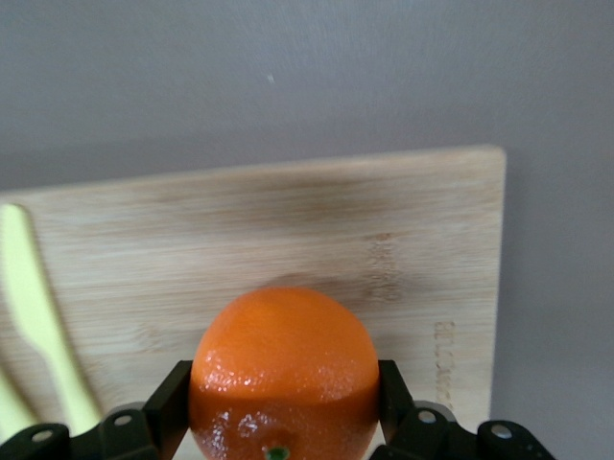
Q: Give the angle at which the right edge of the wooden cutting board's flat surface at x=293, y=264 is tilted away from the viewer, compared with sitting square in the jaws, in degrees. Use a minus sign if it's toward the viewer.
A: -2
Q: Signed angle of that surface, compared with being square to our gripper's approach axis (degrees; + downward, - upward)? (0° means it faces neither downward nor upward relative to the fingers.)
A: 13
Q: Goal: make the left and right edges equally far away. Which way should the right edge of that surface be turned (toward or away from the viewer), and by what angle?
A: turn it 4 degrees away from the viewer
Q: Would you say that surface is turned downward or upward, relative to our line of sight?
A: downward
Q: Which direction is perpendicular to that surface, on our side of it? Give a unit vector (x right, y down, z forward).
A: (-0.04, 0.30, -0.95)
